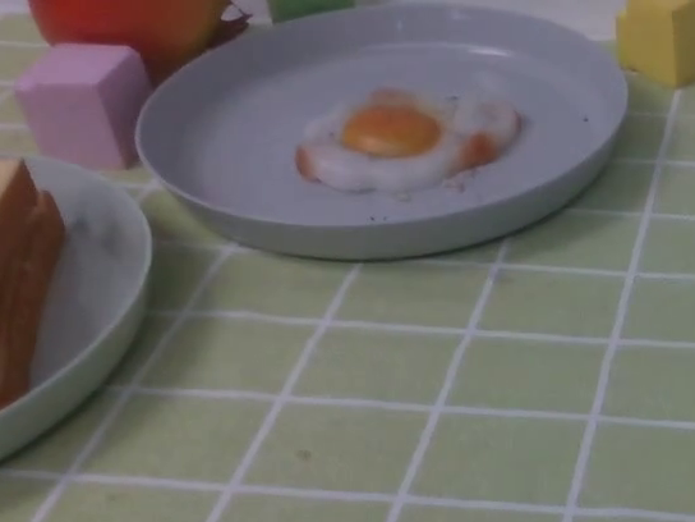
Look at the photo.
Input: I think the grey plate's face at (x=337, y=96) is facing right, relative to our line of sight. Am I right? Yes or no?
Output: No.
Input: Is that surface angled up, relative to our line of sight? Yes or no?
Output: Yes.
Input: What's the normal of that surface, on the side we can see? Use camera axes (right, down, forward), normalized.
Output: [-0.18, -0.82, -0.54]
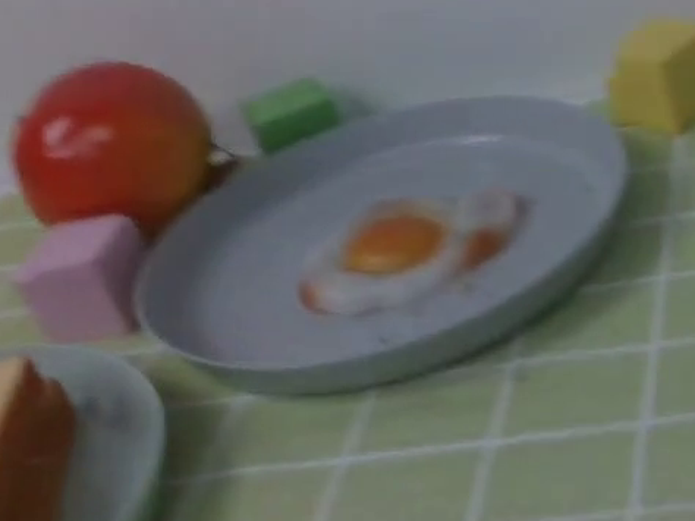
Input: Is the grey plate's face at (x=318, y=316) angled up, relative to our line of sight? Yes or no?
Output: Yes.
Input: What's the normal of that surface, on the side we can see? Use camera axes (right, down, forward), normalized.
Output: [-0.32, -0.80, -0.51]
